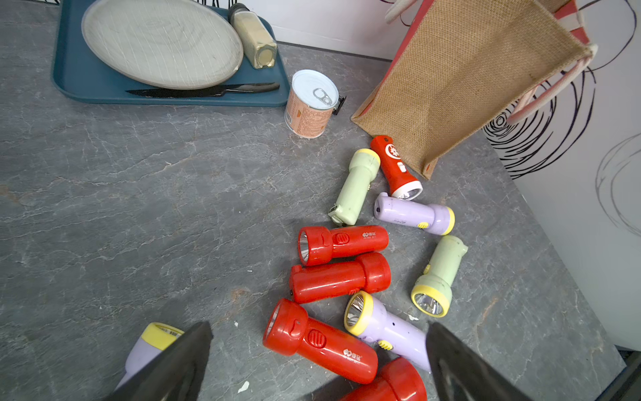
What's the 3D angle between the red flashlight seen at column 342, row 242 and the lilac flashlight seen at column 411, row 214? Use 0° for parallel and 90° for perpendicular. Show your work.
Ends: right column 388, row 235; left column 298, row 249
Axis, left to right (right, down, forward): [0.90, -0.05, 0.43]
Other ends: right column 454, row 224; left column 374, row 205
Other axis, left to right: [0.96, 0.21, 0.19]
Result: 20°

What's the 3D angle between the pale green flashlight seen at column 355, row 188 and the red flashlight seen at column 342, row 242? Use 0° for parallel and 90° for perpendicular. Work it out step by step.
Ends: upper column 370, row 149; lower column 340, row 226
Axis, lower to upper (right, down, forward): [0.40, -0.78, 0.48]
Other ends: right column 388, row 235; left column 298, row 249
Other axis, left to right: [0.90, -0.05, 0.43]
Result: 53°

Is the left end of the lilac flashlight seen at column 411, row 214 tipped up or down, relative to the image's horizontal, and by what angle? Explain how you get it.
Ends: left column 374, row 205; right column 454, row 224
Result: 13° up

